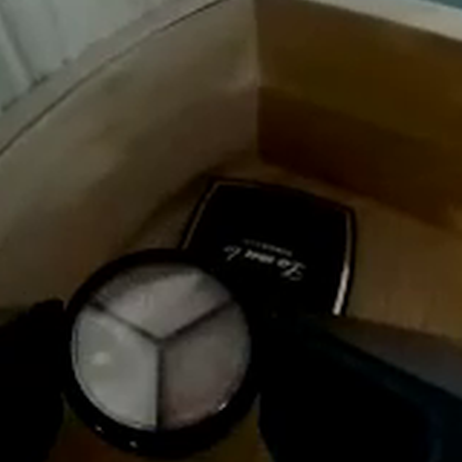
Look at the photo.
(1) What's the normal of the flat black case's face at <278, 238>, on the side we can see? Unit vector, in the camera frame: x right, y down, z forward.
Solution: (0.03, -0.38, -0.93)
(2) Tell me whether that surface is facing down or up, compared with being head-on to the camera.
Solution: up
